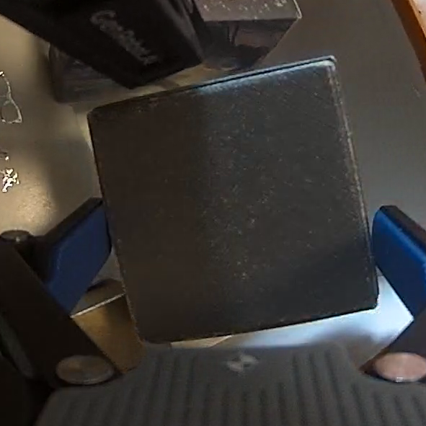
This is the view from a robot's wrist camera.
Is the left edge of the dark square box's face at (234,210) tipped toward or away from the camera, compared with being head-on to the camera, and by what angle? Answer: 0°
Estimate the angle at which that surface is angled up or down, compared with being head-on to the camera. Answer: down by 7°
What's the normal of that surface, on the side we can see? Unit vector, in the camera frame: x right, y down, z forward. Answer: x=-0.04, y=0.13, z=-0.99
